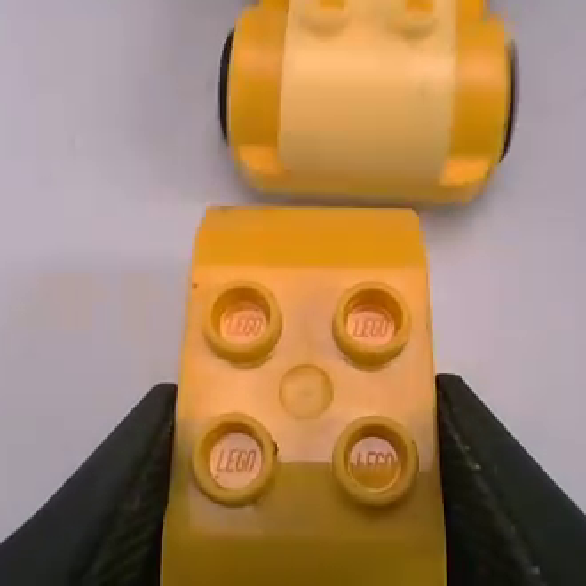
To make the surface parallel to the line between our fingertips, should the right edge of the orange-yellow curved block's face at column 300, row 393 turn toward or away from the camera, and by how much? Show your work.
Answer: Normal (right, down, forward): x=-0.04, y=-0.30, z=-0.95
Line between the fingertips: x=1.00, y=0.00, z=-0.02
Result: turn it away from the camera by 1 degree
